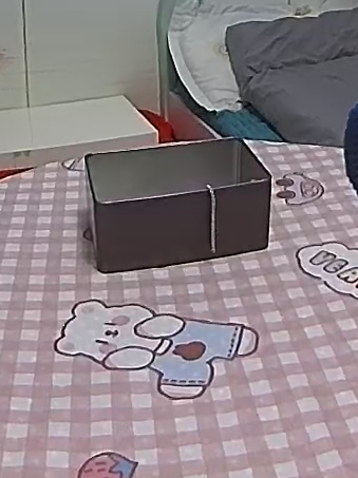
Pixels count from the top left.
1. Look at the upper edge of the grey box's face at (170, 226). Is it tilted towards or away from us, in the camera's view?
Towards us.
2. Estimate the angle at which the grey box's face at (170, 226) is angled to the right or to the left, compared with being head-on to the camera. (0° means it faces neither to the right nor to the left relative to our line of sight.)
14° to the right.
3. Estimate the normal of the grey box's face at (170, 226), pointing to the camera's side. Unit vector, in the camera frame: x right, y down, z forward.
x=0.23, y=0.52, z=-0.83
